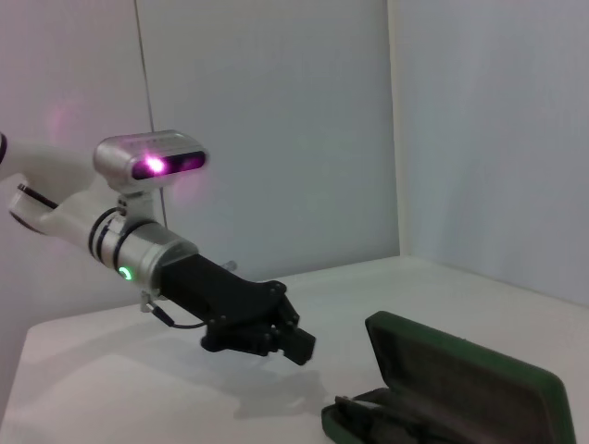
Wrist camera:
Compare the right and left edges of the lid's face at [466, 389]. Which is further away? the left edge
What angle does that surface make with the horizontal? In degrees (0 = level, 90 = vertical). 76 deg
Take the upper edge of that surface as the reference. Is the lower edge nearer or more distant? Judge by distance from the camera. more distant
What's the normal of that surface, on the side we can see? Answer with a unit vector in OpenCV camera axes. (-0.80, 0.39, -0.45)
